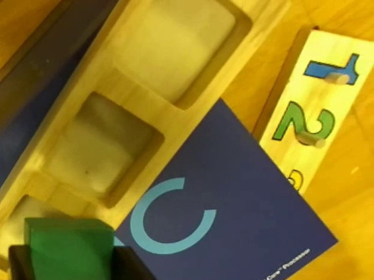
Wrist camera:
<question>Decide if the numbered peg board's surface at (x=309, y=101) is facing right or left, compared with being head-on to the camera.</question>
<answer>right</answer>
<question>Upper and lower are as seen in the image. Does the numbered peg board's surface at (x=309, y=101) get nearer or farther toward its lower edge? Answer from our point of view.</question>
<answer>farther</answer>
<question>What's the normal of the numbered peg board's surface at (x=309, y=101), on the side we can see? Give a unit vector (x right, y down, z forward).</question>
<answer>x=0.39, y=0.30, z=-0.87</answer>
